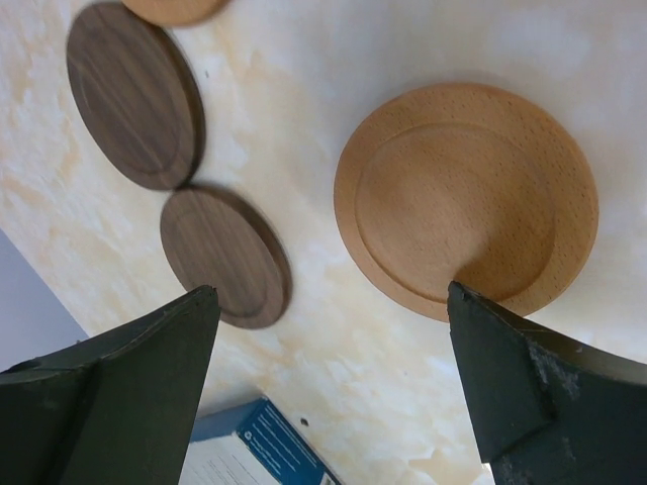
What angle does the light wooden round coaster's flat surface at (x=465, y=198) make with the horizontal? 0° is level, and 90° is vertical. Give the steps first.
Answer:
Normal (right, down, forward): [-0.54, 0.46, -0.70]
Up: [-0.50, 0.46, -0.73]
Result: 3°
